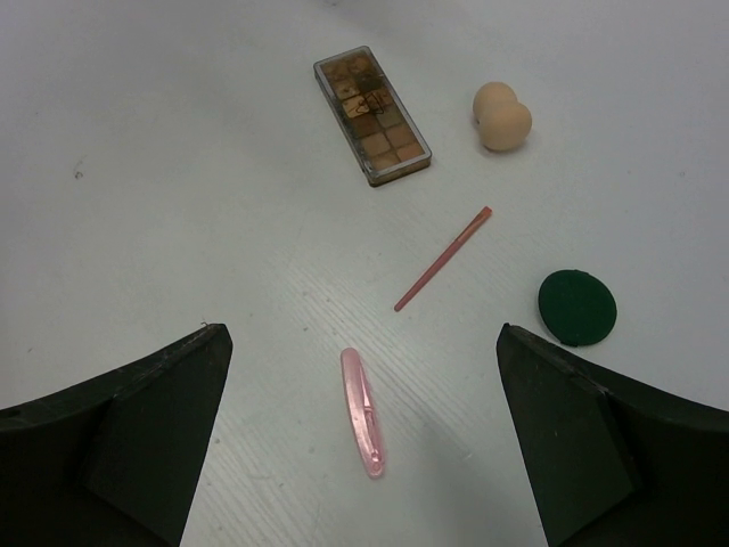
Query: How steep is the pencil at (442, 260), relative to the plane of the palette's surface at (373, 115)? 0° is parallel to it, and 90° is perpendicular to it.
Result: 0°
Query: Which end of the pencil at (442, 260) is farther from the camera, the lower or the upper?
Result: upper
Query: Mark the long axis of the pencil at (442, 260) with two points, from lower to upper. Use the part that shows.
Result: (396, 310) and (490, 207)
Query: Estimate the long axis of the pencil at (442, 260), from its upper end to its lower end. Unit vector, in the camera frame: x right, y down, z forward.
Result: [-0.68, 0.70, -0.23]
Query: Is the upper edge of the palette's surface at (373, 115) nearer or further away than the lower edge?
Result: further away
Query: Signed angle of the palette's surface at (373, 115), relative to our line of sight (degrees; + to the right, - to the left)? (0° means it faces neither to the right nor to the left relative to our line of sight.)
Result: -3
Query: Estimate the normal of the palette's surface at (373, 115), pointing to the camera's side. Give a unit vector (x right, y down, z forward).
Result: [-0.05, -0.35, -0.94]
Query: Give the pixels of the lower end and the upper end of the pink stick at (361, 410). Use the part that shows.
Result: (377, 478) and (347, 348)
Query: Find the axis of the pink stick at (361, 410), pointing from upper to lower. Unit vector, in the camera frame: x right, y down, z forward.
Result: [0.24, 0.89, -0.38]
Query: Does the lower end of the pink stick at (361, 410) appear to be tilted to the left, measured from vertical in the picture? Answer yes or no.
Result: no
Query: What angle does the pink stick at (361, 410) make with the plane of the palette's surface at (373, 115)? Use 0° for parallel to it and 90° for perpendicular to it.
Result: 2°
